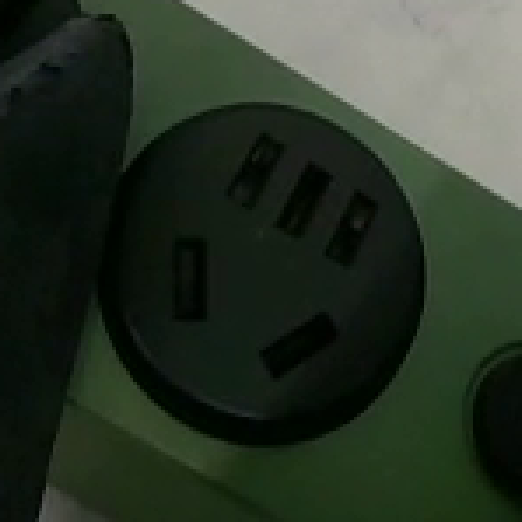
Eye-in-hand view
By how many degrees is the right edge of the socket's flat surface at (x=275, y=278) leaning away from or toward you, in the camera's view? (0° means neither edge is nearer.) away by 16 degrees
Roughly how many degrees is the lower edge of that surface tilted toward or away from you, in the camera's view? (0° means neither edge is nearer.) toward by 17 degrees
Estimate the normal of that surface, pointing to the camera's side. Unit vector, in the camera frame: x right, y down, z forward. [0.25, -0.30, -0.92]
